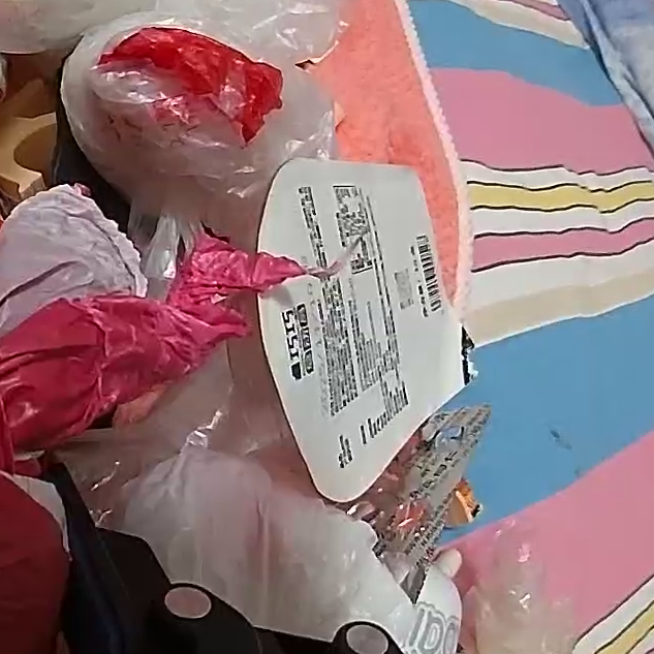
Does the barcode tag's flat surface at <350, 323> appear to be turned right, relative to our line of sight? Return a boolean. true
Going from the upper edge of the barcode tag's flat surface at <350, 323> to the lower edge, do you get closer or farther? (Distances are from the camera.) closer
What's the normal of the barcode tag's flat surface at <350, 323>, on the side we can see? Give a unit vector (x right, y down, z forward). x=0.89, y=-0.13, z=-0.43
